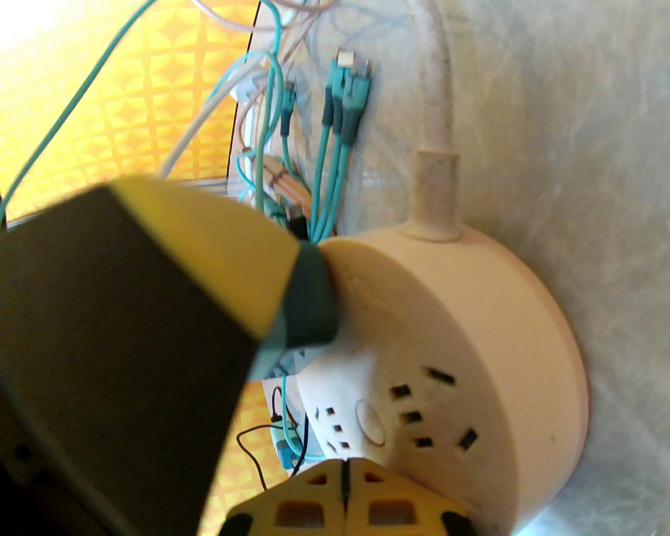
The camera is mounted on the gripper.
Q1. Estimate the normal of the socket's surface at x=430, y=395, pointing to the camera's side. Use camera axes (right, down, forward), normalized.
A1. [-0.82, 0.21, -0.54]

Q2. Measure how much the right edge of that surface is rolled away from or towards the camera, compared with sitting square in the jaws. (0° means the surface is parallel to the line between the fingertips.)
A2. 54° towards the camera

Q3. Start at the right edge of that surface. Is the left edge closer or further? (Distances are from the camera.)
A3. further

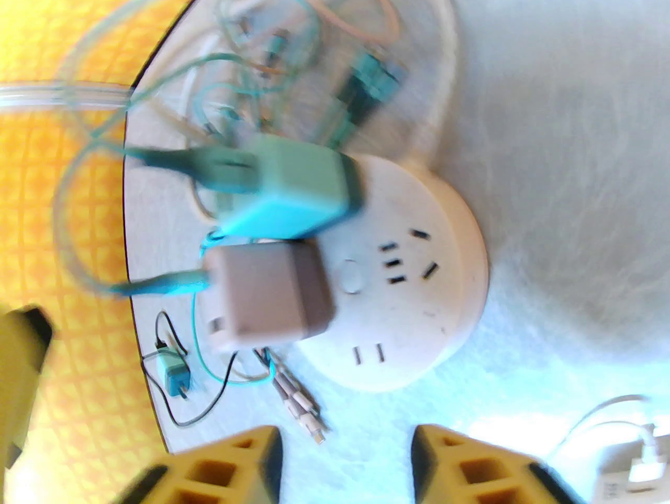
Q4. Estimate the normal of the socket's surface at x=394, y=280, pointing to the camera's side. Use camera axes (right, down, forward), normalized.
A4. [-0.67, 0.06, -0.74]

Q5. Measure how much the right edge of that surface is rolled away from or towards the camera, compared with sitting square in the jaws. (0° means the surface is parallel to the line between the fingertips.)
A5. 41° towards the camera

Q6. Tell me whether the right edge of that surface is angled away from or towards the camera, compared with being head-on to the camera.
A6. towards the camera

